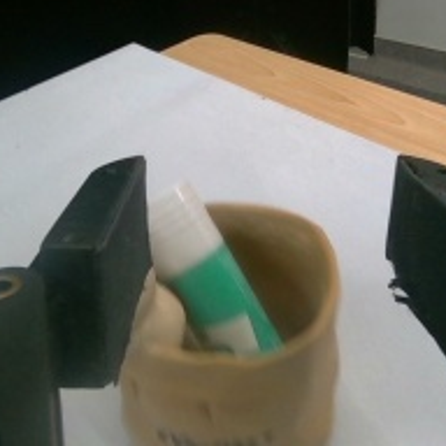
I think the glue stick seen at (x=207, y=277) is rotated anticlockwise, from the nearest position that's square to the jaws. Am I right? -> yes
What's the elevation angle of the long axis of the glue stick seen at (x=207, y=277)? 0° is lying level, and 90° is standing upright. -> 41 degrees
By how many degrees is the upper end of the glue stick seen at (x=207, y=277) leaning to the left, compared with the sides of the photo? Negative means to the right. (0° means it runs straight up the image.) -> 31
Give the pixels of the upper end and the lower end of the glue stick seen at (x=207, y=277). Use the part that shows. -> (x=159, y=196) and (x=257, y=361)
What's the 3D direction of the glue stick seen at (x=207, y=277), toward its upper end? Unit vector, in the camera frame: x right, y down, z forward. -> (-0.52, -0.85, 0.06)
